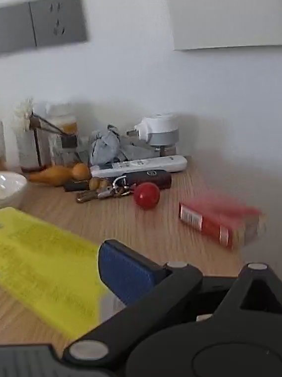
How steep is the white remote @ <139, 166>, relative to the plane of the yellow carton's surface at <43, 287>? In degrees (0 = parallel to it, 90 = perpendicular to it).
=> 52 degrees
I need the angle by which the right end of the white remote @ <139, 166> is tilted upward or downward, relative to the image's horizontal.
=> Upward by 6 degrees
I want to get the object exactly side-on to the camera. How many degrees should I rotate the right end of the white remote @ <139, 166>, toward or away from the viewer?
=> Turn it toward the viewer by 12 degrees
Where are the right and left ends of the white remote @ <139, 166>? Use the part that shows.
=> <187, 160> and <90, 171>
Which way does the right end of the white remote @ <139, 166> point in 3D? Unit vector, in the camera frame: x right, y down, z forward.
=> [0.97, -0.10, 0.21]
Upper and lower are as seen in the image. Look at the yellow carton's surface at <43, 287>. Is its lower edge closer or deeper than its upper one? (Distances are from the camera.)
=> Deeper
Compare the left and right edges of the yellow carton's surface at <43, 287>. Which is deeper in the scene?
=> The left edge
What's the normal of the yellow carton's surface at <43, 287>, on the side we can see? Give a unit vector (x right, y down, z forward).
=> [-0.63, 0.26, -0.73]
